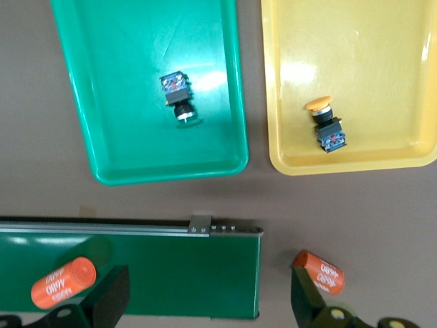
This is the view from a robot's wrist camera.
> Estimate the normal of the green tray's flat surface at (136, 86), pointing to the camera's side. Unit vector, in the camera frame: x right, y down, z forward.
(-0.07, 0.23, -0.97)
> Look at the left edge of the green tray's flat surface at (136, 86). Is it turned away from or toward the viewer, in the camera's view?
away
